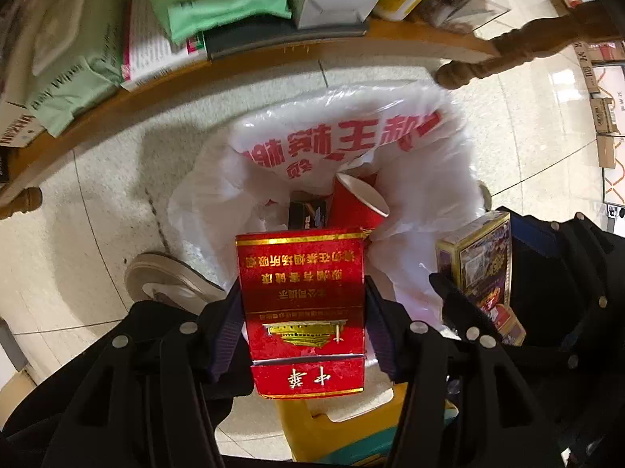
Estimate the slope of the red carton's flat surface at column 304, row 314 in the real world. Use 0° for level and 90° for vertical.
14 degrees.
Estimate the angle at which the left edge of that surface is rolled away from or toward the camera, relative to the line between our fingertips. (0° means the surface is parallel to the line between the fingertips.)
Away by 1 degree.
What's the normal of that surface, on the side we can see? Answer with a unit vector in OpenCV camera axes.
[0.03, 0.05, -1.00]
